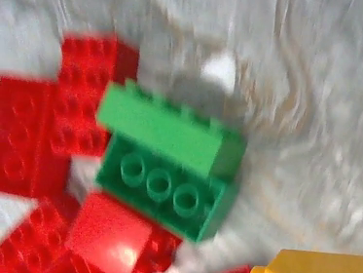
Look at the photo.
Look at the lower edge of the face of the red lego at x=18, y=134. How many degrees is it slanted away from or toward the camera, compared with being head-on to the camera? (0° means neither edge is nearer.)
6° toward
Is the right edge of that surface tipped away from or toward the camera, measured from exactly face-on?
toward
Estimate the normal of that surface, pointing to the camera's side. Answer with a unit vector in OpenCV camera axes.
[-0.38, -0.09, -0.92]
